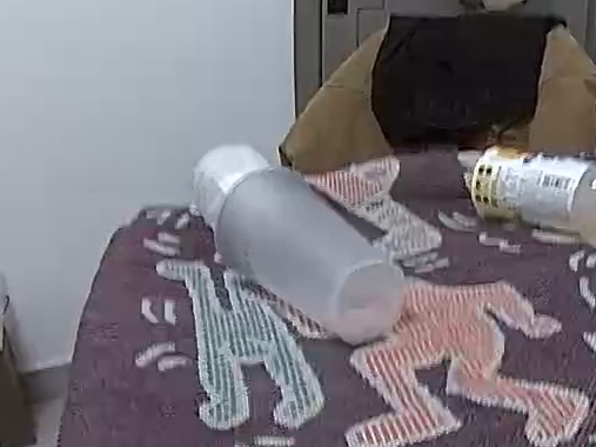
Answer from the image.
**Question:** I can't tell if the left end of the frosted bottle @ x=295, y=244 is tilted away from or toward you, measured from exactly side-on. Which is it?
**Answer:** away

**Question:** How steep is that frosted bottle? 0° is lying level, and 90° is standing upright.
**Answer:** 14 degrees

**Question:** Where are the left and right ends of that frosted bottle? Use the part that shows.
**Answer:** x=202, y=157 and x=393, y=328

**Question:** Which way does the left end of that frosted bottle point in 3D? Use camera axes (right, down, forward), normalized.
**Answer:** x=-0.52, y=-0.43, z=0.74

